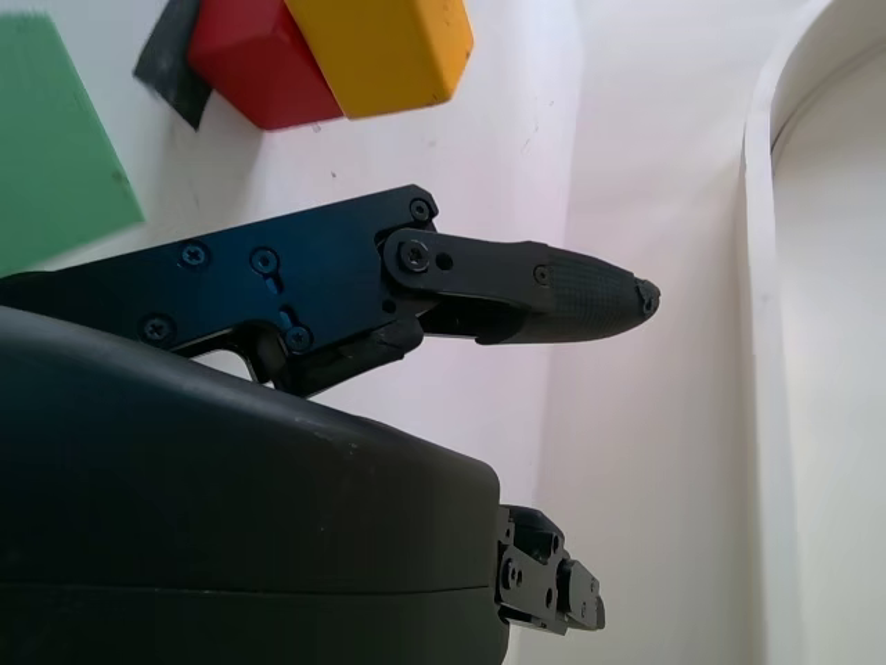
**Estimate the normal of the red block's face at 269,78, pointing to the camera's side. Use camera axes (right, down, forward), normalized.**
(-0.17, 0.94, -0.29)

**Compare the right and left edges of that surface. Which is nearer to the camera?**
right

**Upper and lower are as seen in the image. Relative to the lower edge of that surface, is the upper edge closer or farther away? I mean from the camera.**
closer

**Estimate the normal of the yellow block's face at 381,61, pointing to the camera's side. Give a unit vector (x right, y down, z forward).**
(-0.20, 0.79, -0.57)

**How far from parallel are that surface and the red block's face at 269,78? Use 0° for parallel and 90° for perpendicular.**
19°

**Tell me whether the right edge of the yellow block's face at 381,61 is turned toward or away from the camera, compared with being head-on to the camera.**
toward

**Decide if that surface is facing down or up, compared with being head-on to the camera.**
down

